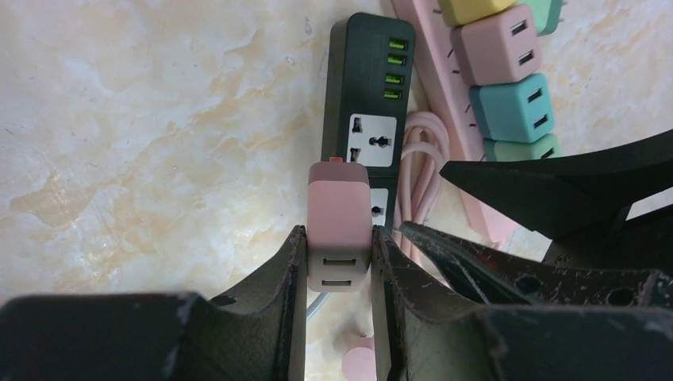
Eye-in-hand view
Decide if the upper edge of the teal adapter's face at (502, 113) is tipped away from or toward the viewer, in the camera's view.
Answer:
Toward the viewer.
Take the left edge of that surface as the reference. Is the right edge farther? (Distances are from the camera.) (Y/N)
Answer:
N
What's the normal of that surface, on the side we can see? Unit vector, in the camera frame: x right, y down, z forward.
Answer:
(-0.83, 0.51, -0.22)
